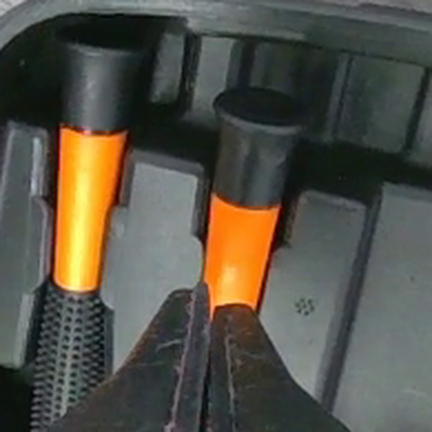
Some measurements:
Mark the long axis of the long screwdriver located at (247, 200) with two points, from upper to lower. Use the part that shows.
(265, 89) and (228, 311)
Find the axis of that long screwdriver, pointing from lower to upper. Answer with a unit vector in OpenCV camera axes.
[0.13, -0.88, -0.46]
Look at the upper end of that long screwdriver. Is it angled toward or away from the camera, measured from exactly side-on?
Toward the camera.
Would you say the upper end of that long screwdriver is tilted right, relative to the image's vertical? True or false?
True.
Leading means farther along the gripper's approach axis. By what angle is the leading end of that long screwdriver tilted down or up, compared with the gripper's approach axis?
Up by 67°.
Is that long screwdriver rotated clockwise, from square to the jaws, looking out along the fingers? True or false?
True.
